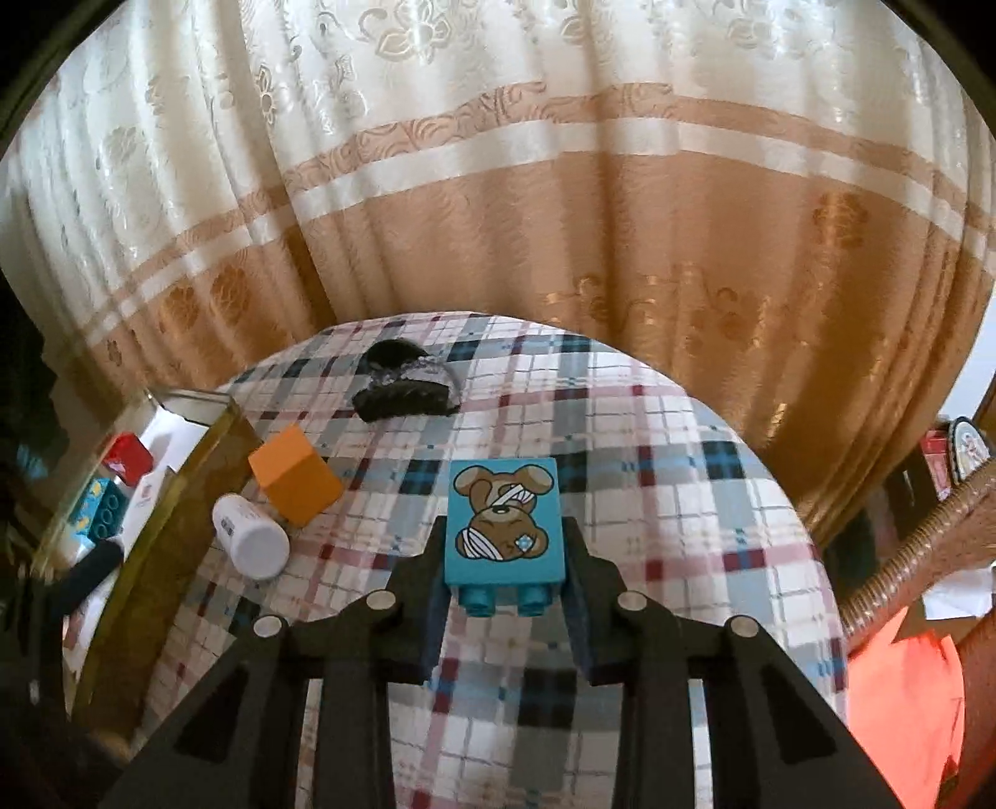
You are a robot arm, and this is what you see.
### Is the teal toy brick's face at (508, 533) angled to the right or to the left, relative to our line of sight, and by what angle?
0 deg

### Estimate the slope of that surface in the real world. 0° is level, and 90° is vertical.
14 deg

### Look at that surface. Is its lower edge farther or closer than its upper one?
Closer

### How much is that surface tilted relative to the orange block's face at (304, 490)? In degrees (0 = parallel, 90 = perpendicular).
75 deg

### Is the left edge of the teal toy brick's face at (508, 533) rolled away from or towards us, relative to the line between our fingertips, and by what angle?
1 deg away

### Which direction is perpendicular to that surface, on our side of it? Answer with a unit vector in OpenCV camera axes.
[-0.01, -0.66, -0.75]

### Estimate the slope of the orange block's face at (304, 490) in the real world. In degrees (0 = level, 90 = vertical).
88 deg

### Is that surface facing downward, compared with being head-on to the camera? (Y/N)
Y

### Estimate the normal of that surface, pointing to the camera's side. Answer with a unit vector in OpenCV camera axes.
[0.64, 0.37, -0.67]

